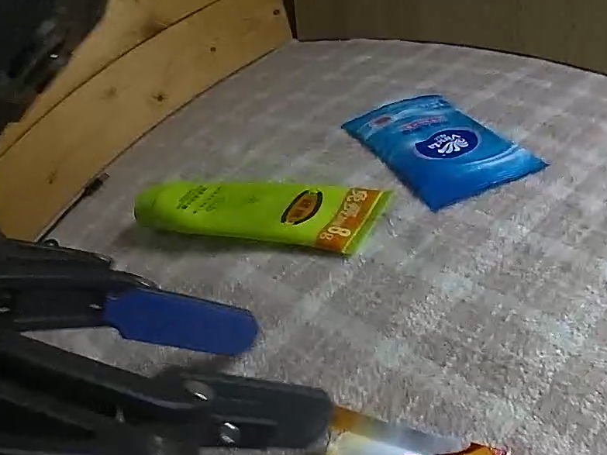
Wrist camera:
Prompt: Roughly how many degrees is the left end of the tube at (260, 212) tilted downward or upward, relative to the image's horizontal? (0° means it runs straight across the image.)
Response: 5° upward

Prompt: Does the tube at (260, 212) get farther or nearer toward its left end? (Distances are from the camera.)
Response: Farther

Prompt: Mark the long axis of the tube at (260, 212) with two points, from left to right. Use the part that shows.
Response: (134, 207) and (386, 228)

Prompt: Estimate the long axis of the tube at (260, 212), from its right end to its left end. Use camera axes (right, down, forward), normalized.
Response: [-0.87, -0.14, 0.47]

